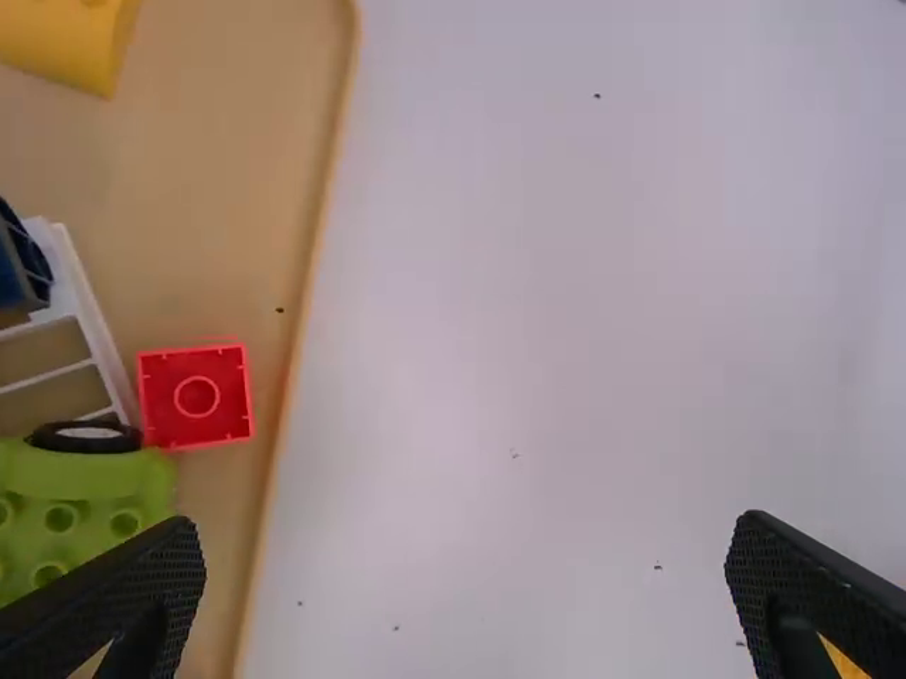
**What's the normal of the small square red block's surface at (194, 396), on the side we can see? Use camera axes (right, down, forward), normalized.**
(0.35, -0.06, -0.93)

